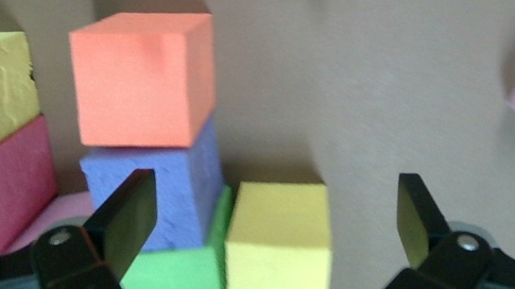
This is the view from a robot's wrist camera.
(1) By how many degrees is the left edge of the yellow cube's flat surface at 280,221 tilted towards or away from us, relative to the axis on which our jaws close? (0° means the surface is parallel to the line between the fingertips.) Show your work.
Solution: Normal (right, down, forward): (-0.06, -0.89, -0.46)
Line between the fingertips: (0.99, 0.00, -0.12)
Result: 0 degrees
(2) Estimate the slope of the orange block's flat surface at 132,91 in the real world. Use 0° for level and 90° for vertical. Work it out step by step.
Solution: Normal (right, down, forward): (-0.11, 0.47, -0.88)
Up: (-0.11, 0.48, -0.87)
Result: 1 degree
